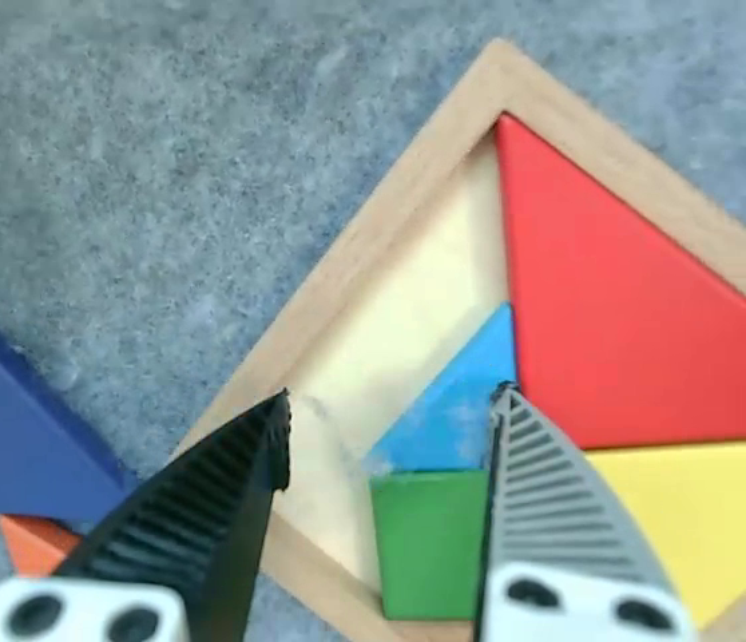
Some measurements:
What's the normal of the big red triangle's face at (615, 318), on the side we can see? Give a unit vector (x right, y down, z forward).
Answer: (-0.06, 0.16, -0.98)
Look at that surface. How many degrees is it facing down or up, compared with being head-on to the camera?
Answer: down by 10 degrees
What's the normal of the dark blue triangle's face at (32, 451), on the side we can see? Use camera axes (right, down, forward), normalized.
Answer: (-0.06, 0.18, -0.98)
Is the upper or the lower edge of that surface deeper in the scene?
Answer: lower
